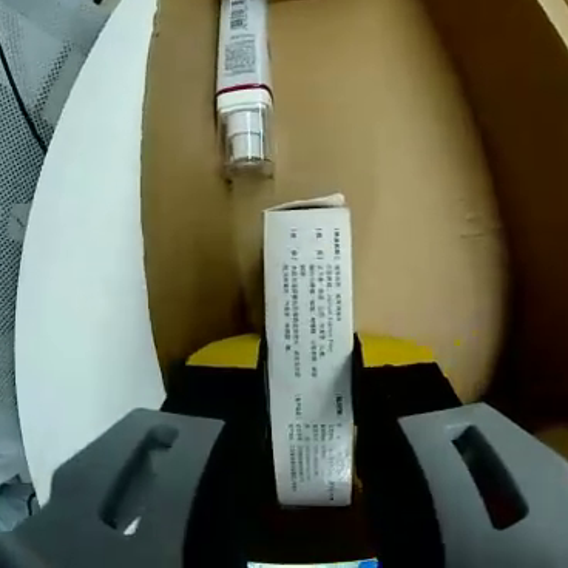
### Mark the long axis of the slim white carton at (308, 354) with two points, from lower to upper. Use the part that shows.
(317, 507) and (301, 196)

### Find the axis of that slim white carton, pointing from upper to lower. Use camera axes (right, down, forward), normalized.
[0.04, 1.00, 0.03]

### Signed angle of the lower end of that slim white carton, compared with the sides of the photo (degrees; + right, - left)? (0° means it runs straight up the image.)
3

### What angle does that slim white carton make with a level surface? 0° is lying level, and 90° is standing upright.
0 degrees

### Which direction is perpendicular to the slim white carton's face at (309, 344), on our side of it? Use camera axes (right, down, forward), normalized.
[-0.05, 0.04, -1.00]

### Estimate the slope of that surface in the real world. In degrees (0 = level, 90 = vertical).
6 degrees

